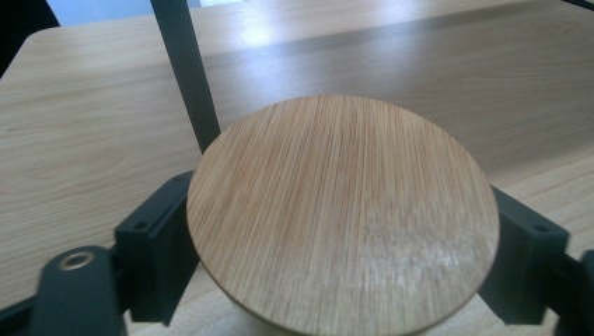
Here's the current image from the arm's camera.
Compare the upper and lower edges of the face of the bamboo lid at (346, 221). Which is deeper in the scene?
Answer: The upper edge
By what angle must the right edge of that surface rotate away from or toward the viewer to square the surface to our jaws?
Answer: Turn it away from the viewer by 1 deg
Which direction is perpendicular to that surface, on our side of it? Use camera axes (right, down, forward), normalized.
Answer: (-0.01, -0.68, -0.73)
